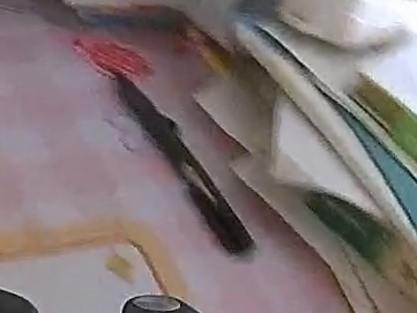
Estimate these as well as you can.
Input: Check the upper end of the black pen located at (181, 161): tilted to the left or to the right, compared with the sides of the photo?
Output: To the left
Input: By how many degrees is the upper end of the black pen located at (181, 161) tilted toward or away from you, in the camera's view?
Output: Away from me by 32°
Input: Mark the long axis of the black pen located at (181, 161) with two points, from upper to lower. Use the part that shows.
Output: (112, 69) and (246, 255)
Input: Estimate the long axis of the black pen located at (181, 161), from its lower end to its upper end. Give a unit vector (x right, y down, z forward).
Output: (-0.55, -0.66, 0.51)
